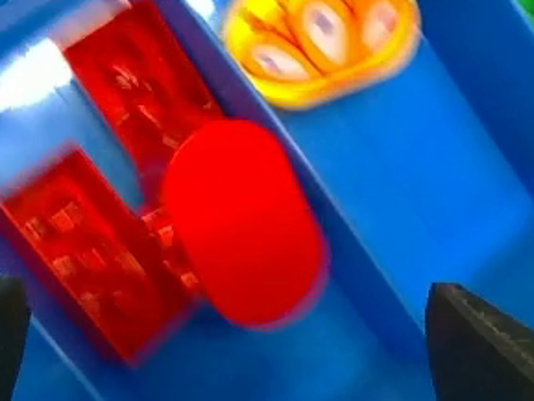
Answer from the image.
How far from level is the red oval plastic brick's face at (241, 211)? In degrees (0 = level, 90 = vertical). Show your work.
Normal (right, down, forward): x=0.17, y=0.12, z=-0.98
Up: x=0.24, y=0.02, z=-0.97
Result: 7°
